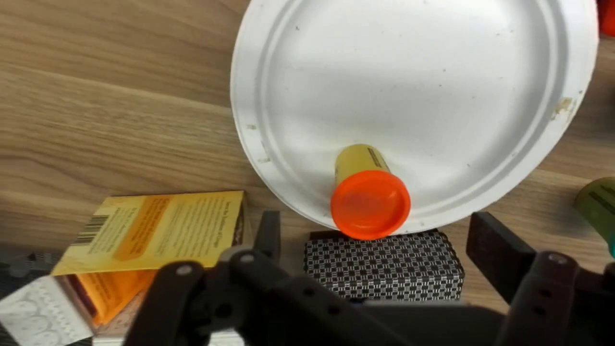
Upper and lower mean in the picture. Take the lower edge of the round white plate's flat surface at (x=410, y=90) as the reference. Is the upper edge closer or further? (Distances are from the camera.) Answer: Closer
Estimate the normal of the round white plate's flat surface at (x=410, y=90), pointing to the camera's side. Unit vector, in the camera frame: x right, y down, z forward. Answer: [-0.01, 0.54, -0.84]
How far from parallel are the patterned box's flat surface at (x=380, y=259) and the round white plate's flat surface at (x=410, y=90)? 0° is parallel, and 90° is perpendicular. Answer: 90 degrees
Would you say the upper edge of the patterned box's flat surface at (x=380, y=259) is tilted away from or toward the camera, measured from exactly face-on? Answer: Away
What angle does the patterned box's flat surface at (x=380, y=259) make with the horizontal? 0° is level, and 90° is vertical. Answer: 90 degrees
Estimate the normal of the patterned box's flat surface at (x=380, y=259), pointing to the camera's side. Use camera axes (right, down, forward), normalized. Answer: [-0.09, -0.84, -0.54]
